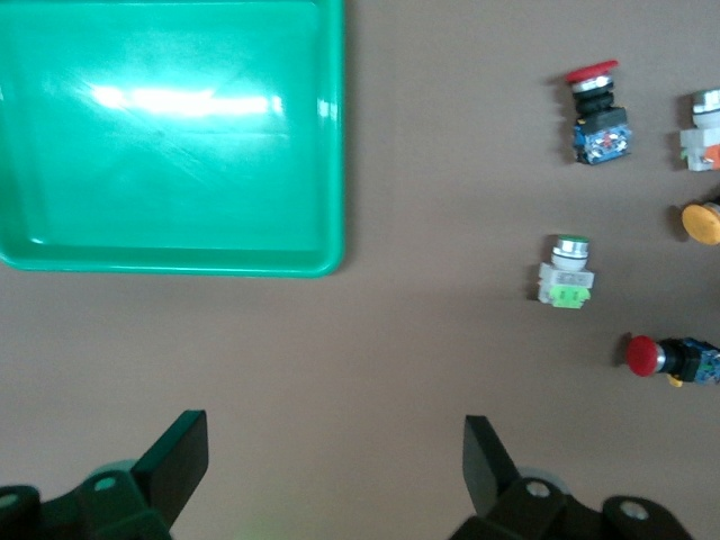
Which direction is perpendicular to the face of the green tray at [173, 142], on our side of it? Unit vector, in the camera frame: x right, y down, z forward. x=-0.06, y=0.28, z=-0.96
